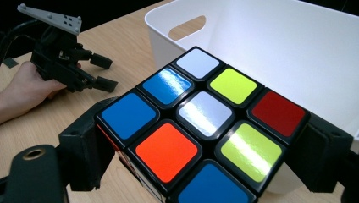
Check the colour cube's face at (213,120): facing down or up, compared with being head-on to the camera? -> Up.
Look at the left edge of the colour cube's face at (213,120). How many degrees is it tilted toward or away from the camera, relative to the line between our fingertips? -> 0°.
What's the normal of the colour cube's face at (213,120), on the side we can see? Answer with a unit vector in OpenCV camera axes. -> x=0.01, y=-0.55, z=-0.84
